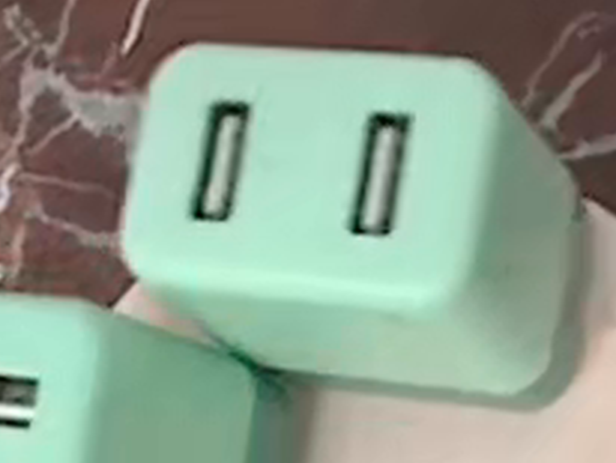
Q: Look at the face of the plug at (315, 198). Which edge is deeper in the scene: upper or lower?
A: the upper edge
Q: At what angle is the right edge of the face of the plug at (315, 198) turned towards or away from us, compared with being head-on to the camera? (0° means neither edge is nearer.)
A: 21° towards us
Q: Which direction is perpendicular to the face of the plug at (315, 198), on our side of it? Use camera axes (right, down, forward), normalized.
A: [-0.35, -0.29, -0.89]
